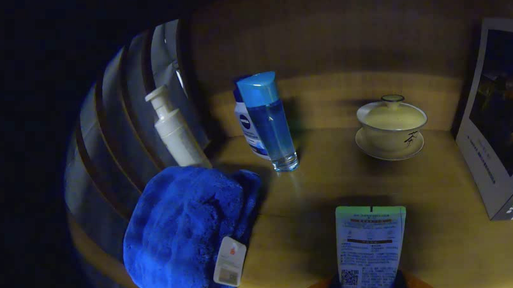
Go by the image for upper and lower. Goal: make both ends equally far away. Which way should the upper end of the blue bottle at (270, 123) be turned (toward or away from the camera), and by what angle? Turn it 29 degrees away from the camera
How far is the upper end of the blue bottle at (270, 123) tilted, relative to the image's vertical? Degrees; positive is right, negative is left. -20
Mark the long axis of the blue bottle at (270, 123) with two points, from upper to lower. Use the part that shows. (254, 74) and (290, 171)
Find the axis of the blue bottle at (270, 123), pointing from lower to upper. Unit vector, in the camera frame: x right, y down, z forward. x=-0.36, y=-0.78, z=-0.52
